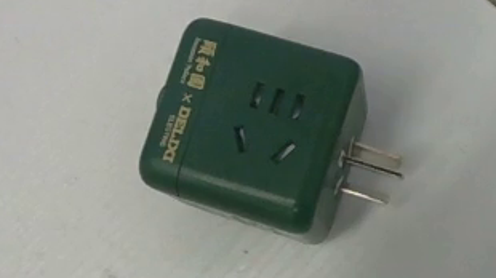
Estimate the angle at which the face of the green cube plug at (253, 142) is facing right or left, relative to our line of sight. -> 11° left
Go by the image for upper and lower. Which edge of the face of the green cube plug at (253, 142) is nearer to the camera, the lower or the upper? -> The lower edge
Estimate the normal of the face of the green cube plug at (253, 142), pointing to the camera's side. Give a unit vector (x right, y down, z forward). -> (-0.19, -0.23, -0.96)
